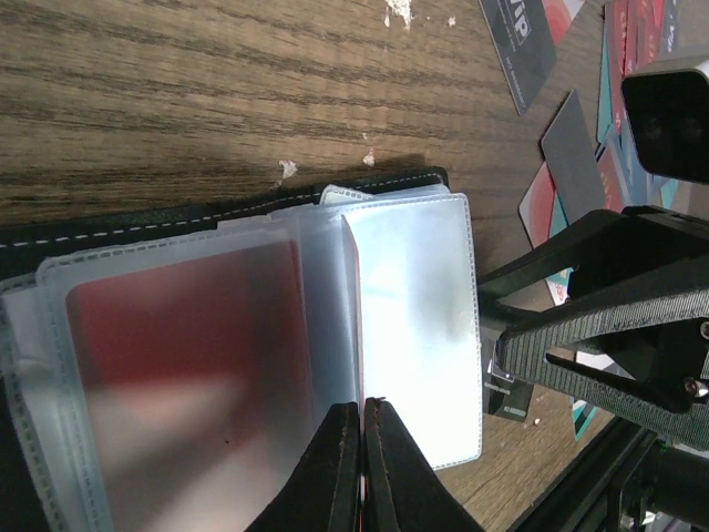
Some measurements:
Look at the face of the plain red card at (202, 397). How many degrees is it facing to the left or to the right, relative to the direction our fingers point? 41 deg right
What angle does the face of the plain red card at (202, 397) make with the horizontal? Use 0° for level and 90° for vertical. 3 deg
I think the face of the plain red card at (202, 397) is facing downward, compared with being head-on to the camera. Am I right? yes
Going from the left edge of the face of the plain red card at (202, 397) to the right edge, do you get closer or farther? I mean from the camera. farther
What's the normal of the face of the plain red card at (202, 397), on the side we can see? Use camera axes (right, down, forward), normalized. x=0.64, y=0.12, z=-0.76
